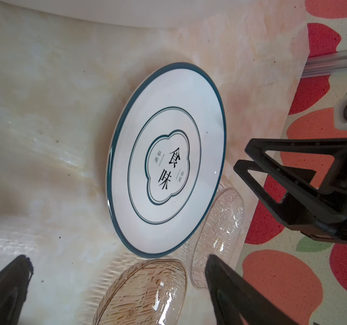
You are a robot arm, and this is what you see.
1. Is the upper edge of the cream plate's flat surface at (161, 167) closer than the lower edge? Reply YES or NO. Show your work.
Normal (right, down, forward): [0.80, 0.20, -0.57]
Result: YES
